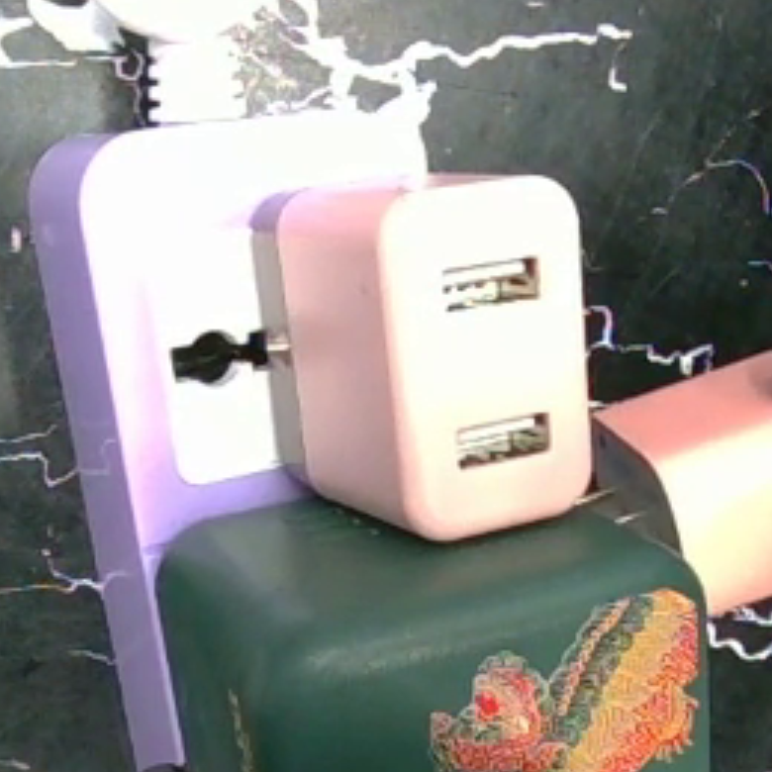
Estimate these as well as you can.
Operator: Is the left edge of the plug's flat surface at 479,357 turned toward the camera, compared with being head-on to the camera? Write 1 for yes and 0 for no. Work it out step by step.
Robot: Normal (right, down, forward): x=0.41, y=0.10, z=-0.91
Result: 1
